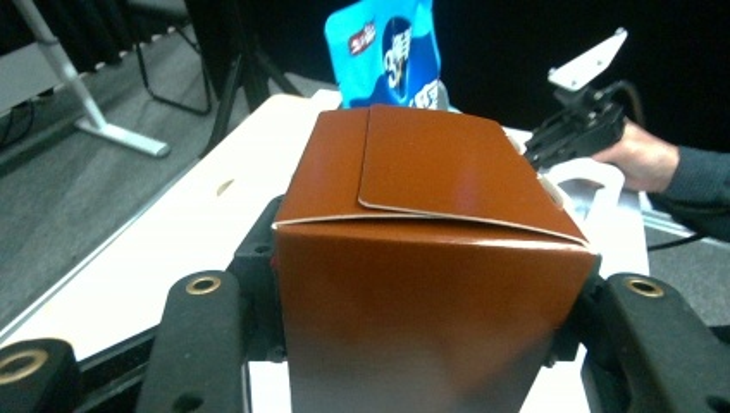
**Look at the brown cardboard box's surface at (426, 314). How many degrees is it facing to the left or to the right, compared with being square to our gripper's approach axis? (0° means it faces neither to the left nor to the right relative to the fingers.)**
Left by 1°.

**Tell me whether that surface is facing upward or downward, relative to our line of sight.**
Down.

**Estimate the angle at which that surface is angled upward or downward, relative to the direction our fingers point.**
Down by 13°.

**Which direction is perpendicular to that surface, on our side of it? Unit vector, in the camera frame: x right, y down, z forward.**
(-0.01, 0.50, -0.87)

